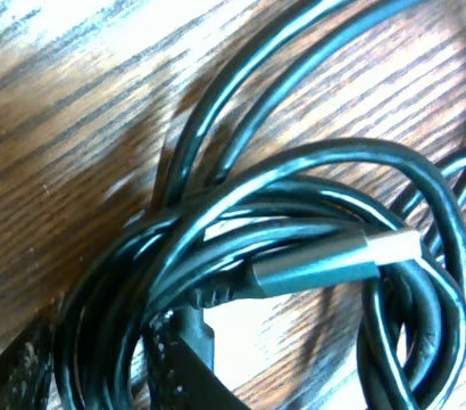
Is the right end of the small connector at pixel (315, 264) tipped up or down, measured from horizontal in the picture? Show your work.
Ends: right (421, 238); left (229, 286)
Result: up
